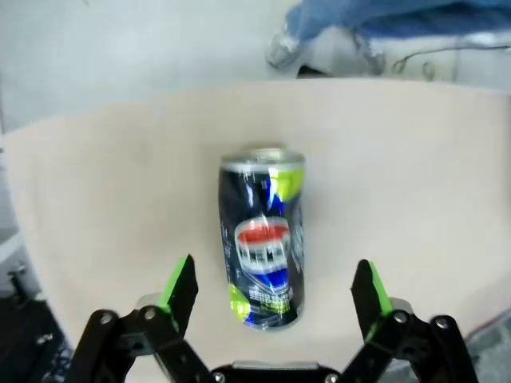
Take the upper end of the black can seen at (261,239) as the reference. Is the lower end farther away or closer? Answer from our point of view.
Farther away
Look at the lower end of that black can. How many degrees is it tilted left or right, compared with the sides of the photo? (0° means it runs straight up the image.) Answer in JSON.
{"direction": "right", "degrees": 5}
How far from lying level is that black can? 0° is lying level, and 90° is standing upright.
1°
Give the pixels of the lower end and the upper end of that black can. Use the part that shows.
(268,329) and (254,149)
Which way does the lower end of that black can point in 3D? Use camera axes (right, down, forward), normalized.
x=0.08, y=0.96, z=0.26
